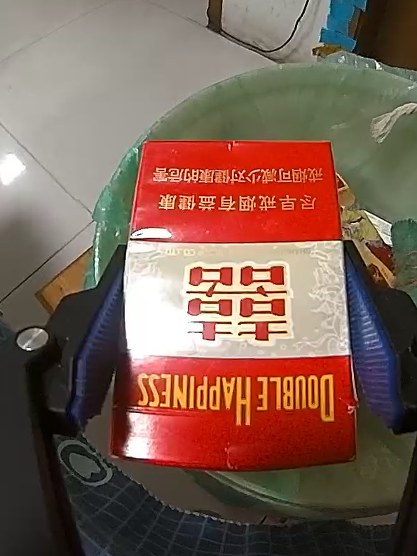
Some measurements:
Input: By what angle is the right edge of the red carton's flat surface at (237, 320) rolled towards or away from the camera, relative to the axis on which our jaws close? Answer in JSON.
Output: {"direction": "towards", "degrees": 1}
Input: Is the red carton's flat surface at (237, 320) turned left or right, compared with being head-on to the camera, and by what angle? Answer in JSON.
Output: {"direction": "none", "degrees": 0}
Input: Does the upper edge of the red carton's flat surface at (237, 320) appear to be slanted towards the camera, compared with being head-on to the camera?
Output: No.
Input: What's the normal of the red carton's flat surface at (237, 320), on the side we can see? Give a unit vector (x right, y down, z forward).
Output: x=-0.06, y=-0.34, z=-0.94
